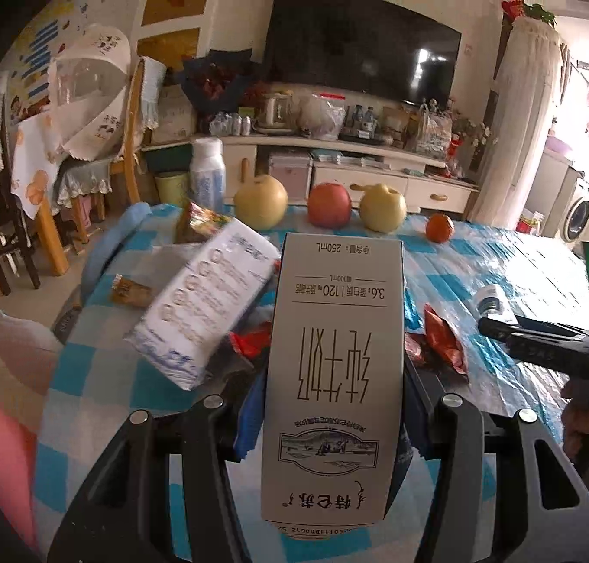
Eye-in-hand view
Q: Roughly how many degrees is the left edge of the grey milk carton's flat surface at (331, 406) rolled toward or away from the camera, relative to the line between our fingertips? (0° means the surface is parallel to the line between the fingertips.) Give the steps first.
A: Normal (right, down, forward): x=-0.11, y=-0.34, z=-0.94
Line between the fingertips: x=0.99, y=0.01, z=-0.13
Result: toward the camera by 1 degree
